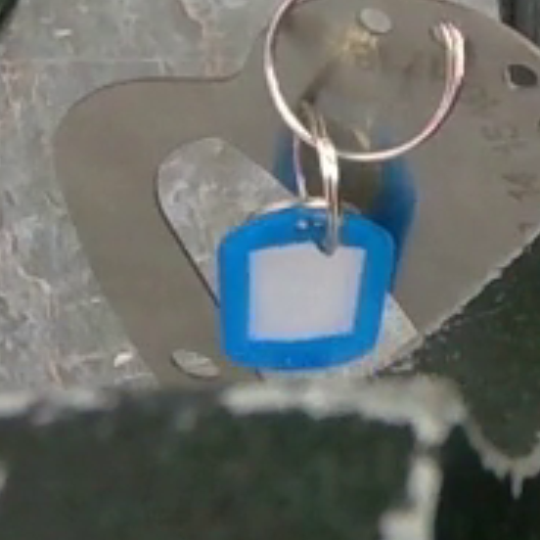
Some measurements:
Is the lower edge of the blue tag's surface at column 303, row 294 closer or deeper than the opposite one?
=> deeper
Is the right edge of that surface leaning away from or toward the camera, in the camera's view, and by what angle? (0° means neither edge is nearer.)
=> toward by 5 deg
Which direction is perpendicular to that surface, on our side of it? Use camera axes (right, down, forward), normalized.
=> (-0.08, 0.74, -0.67)
